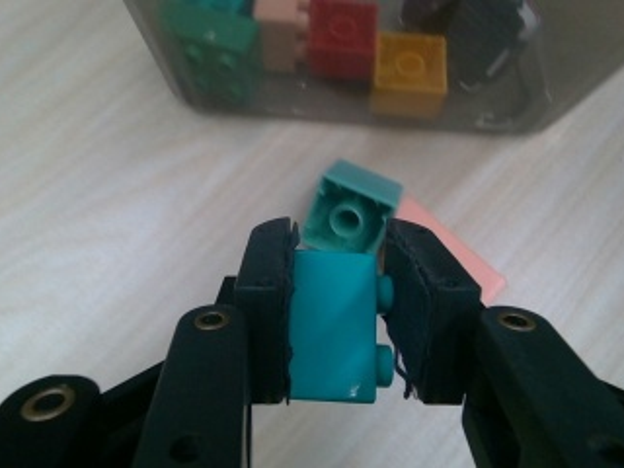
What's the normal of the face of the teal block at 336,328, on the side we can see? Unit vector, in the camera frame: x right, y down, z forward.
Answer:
[-0.03, -0.34, -0.94]
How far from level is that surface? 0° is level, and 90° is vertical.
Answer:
4 degrees.
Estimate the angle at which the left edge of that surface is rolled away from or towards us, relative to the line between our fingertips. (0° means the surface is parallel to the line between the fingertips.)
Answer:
3 degrees away.
